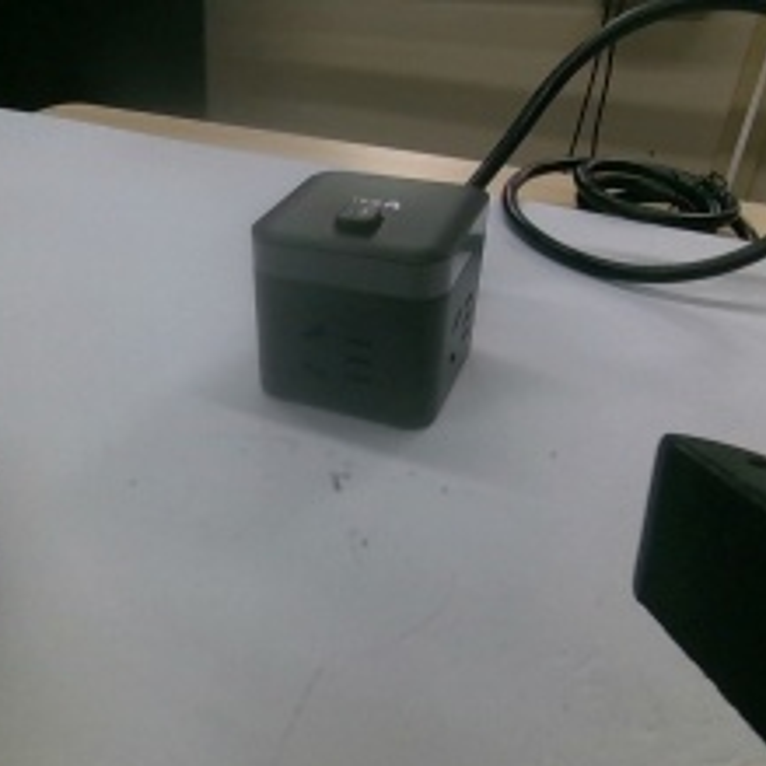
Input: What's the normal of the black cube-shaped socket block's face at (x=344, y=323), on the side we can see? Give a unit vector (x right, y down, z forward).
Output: [-0.30, 0.52, -0.80]
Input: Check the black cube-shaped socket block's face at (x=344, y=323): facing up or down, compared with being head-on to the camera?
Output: down
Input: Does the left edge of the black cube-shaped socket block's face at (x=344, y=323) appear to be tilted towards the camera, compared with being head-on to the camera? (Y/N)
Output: N
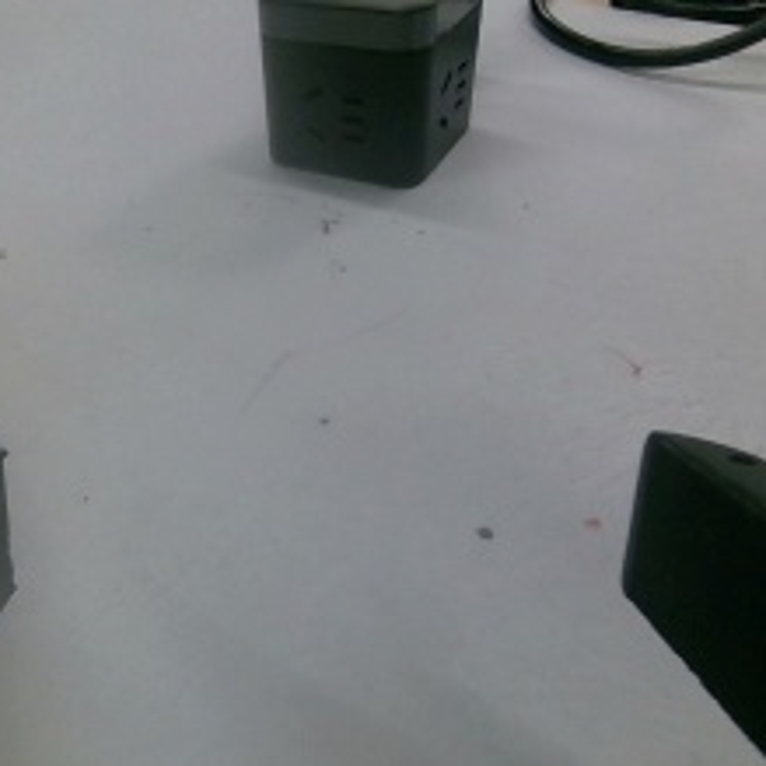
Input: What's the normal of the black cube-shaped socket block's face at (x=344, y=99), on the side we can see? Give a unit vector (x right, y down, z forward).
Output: [-0.39, 0.61, -0.69]
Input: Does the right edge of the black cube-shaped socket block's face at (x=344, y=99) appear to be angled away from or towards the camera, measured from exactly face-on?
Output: towards
